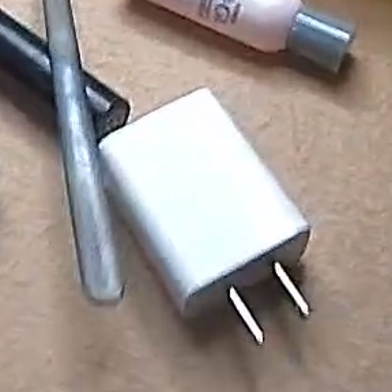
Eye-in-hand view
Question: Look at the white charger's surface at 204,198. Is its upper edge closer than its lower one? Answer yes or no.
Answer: No

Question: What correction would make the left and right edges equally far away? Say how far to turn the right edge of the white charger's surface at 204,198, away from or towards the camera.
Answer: Turn it 2 deg away from the camera

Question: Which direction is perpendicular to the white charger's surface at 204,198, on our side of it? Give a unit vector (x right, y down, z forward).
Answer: [-0.03, -0.42, -0.91]

